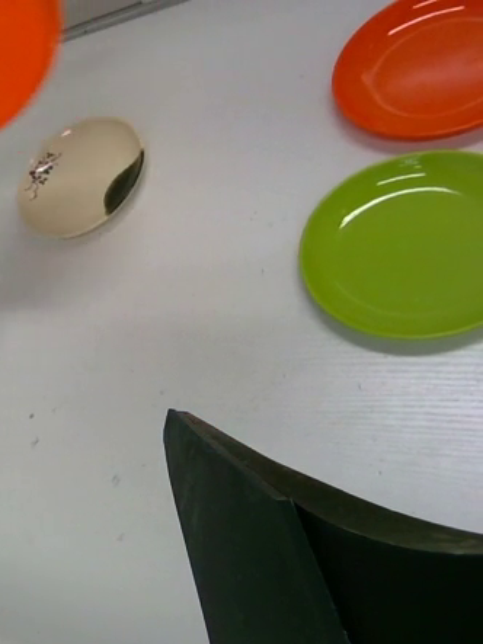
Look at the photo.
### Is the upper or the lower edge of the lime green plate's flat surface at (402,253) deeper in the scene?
upper

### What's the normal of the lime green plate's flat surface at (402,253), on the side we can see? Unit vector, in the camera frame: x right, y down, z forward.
(-0.22, -0.40, -0.89)

